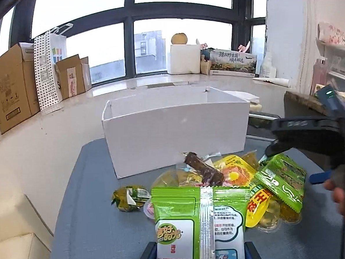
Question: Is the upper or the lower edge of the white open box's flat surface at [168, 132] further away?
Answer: Lower.

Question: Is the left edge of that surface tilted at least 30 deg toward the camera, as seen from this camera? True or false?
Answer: False.

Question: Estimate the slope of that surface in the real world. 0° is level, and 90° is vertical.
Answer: 89 deg.

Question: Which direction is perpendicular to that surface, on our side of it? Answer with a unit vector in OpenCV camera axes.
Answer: (0.28, 0.34, -0.90)

